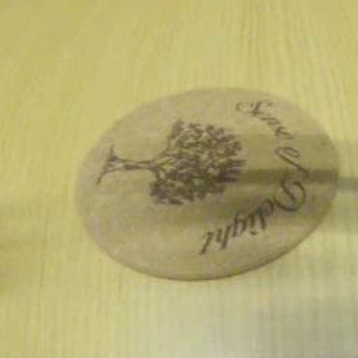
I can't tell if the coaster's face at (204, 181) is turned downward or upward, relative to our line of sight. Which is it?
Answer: Up.
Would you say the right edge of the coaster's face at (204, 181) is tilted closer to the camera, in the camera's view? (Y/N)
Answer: Y
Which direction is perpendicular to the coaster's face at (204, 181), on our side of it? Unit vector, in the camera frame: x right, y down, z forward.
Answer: [-0.18, -0.52, -0.83]
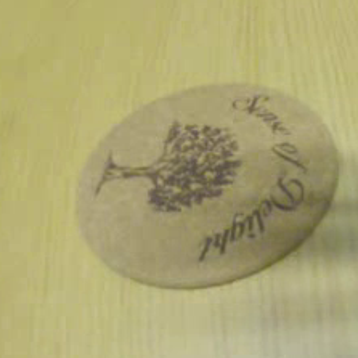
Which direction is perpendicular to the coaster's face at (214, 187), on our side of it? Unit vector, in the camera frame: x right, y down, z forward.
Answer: [-0.25, -0.53, -0.81]
